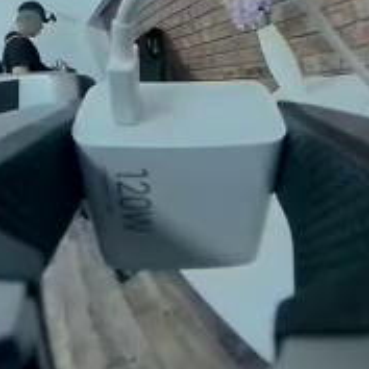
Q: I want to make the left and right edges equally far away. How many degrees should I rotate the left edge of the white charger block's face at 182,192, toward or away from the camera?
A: Turn it 2° away from the camera.
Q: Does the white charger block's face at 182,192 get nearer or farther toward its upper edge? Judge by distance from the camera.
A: Nearer.
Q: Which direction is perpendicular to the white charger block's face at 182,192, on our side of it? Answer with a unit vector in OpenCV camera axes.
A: (0.02, 0.79, -0.61)
